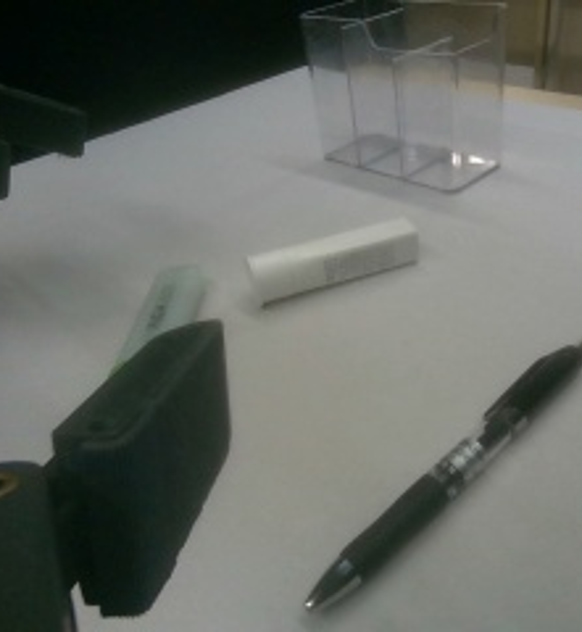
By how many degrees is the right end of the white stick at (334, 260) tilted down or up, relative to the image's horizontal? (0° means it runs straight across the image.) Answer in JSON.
{"direction": "up", "degrees": 16}
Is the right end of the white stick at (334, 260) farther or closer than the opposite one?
farther
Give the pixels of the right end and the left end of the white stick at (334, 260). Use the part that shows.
(418, 236) and (248, 284)
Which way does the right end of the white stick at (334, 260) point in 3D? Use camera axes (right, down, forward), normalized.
(0.94, -0.29, 0.16)
